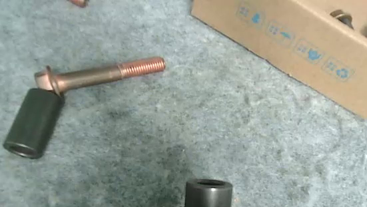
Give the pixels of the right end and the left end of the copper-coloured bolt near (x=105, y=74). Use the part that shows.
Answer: (x=165, y=63) and (x=37, y=88)
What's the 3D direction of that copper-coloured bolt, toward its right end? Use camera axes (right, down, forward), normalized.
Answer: x=0.88, y=-0.25, z=0.40
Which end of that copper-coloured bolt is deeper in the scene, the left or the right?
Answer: Right.
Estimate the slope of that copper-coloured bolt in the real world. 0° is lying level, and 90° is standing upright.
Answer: 6°.
